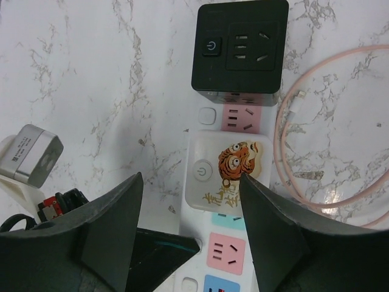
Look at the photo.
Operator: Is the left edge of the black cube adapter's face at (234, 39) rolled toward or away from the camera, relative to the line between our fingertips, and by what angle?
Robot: 17° away from the camera
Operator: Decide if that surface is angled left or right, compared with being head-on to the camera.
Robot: Left
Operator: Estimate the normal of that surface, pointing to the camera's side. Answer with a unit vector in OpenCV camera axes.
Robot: x=-0.29, y=0.03, z=-0.96
